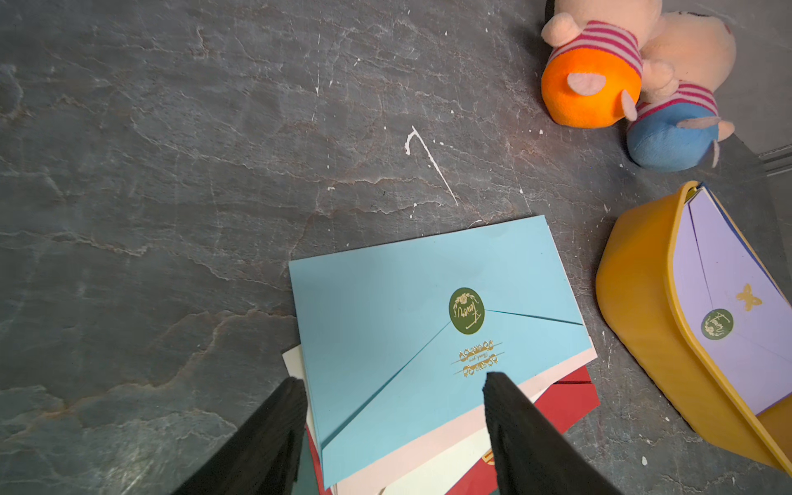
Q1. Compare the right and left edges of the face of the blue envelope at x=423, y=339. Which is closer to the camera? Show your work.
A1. Normal (right, down, forward): x=0.39, y=-0.19, z=-0.90
Result: left

